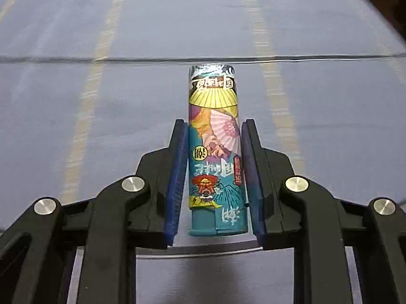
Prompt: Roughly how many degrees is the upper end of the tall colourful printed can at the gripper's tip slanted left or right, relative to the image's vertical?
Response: 3° left

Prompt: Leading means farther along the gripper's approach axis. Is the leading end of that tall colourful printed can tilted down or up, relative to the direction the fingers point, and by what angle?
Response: 38° up

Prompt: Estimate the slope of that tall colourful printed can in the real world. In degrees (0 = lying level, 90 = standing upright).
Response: 10°

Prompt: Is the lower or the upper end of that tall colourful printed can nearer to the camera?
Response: the lower end

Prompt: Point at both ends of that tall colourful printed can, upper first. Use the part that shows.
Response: (210,64) and (221,236)

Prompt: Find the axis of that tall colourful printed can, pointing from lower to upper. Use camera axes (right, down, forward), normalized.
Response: x=-0.04, y=-0.95, z=0.30

